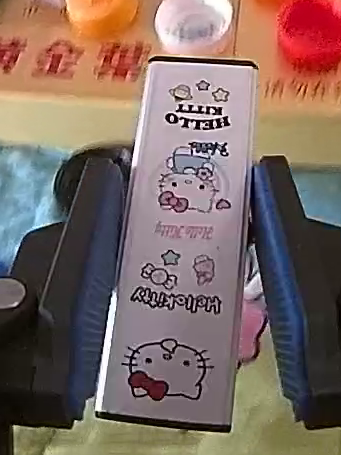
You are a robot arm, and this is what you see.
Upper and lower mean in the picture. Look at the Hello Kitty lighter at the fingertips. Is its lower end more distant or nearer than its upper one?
Nearer
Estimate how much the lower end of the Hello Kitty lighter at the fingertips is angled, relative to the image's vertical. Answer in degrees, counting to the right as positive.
-6
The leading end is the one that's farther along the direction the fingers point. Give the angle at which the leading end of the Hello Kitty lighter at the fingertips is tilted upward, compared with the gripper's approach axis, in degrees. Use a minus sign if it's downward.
39
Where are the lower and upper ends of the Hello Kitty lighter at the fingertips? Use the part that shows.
(x=162, y=425) and (x=201, y=56)
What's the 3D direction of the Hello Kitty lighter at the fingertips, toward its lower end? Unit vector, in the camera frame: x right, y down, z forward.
x=-0.11, y=0.95, z=-0.29
